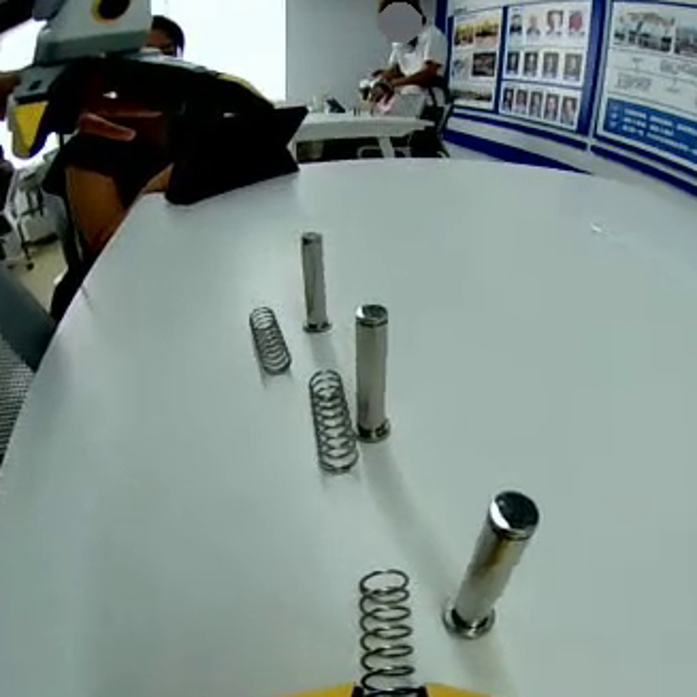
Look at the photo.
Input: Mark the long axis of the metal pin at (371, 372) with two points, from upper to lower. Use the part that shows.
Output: (371, 305) and (371, 440)
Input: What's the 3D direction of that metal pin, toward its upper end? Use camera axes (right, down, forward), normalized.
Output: (-0.03, -0.83, -0.55)
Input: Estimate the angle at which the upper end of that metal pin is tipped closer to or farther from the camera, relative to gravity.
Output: 1 degree closer
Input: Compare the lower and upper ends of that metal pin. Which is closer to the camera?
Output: upper
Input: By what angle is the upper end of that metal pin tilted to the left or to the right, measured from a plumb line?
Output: 0 degrees
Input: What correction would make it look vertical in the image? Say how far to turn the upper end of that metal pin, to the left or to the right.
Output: 0 degrees
